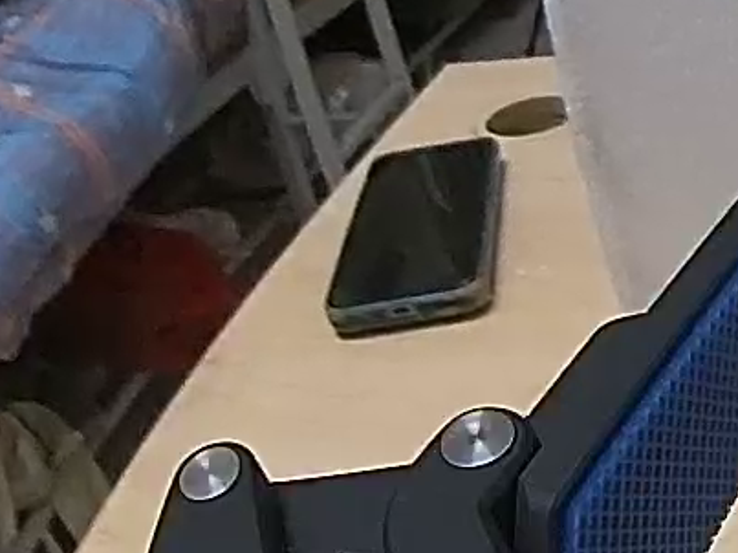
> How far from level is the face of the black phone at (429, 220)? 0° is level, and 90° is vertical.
0 degrees
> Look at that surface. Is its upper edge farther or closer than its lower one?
farther
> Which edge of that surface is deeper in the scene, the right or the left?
left
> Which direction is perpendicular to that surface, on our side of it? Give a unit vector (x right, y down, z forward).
(-0.31, -0.85, -0.42)
